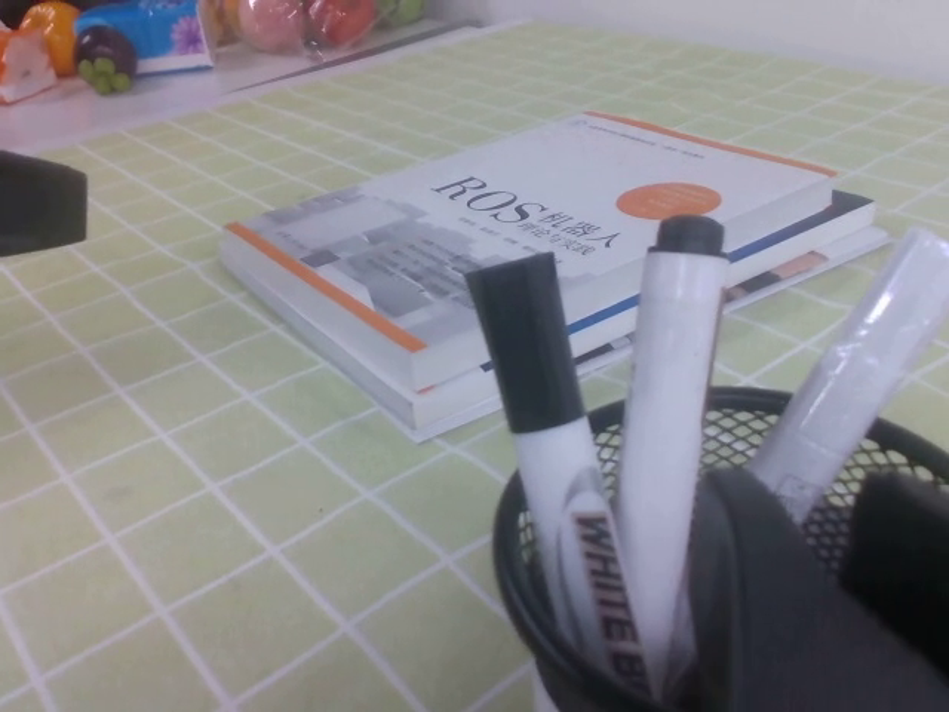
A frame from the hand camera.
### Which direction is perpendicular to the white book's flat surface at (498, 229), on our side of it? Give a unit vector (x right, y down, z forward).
(-0.07, -0.85, -0.52)

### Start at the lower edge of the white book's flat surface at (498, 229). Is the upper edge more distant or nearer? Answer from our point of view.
more distant

